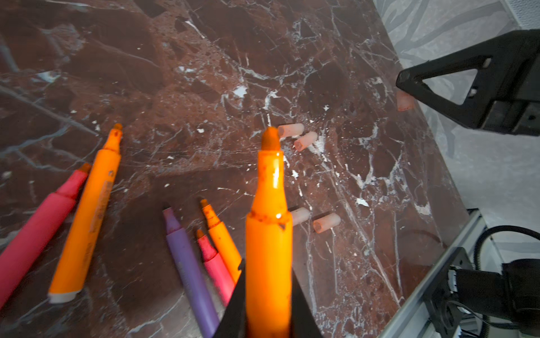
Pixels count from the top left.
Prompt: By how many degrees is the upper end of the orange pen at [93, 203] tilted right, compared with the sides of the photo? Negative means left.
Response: 18

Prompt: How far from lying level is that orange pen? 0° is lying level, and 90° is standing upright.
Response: 0°

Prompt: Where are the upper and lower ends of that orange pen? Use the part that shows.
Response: [119, 123] and [60, 303]

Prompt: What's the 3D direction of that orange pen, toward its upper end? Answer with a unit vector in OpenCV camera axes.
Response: (0.03, -0.94, 0.34)

